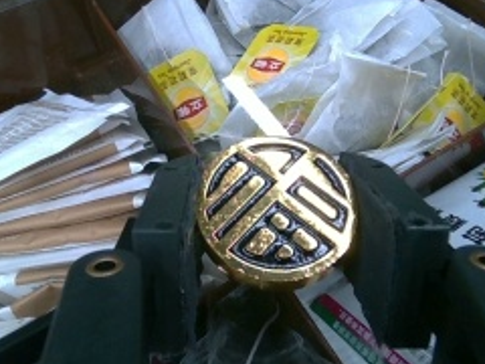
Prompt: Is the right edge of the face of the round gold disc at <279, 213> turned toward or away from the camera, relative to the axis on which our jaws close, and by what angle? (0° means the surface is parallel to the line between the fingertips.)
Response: toward by 4°

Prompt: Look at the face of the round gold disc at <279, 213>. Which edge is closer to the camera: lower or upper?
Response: lower

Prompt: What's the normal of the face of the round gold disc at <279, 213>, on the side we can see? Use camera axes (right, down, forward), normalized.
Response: [-0.05, -0.47, -0.88]

